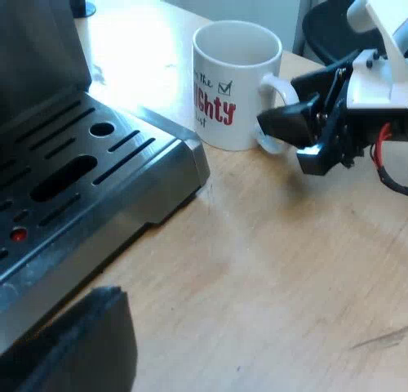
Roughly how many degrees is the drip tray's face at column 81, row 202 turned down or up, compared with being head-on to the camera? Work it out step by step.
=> Normal (right, down, forward): (0.02, -0.70, -0.72)
Result: up by 44 degrees
